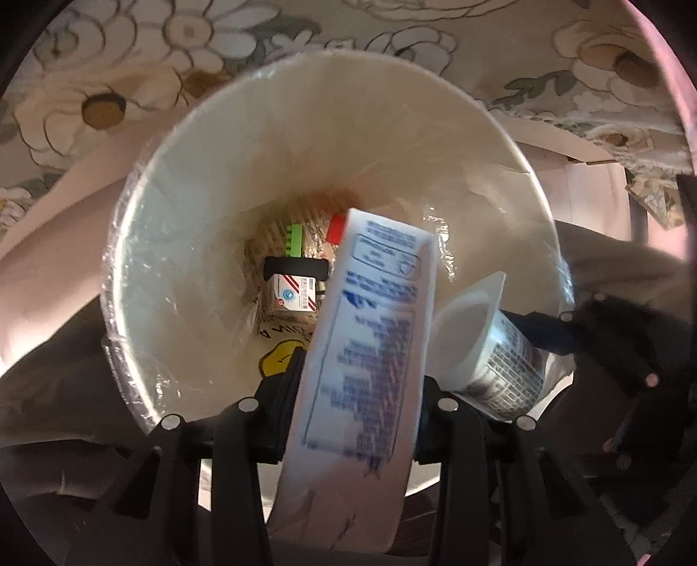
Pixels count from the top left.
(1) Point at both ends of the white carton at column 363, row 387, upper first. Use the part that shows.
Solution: column 393, row 215 and column 324, row 552
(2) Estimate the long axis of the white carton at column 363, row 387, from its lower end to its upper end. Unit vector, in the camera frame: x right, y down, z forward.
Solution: [0.21, -0.85, 0.49]
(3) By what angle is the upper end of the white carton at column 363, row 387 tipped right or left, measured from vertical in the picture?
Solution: Right by 12 degrees
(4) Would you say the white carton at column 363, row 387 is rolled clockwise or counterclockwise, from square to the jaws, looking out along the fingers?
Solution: Clockwise
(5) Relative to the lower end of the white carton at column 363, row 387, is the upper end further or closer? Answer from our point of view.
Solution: Further
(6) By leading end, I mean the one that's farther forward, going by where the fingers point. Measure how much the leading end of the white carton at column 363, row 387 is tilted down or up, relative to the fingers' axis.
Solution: Up by 46 degrees
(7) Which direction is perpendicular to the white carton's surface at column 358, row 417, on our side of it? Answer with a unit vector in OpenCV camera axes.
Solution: [0.15, -0.48, -0.87]
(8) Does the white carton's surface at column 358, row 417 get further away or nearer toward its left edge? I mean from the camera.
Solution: Nearer
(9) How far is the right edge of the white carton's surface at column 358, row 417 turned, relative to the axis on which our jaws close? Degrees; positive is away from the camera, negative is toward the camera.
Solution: 8
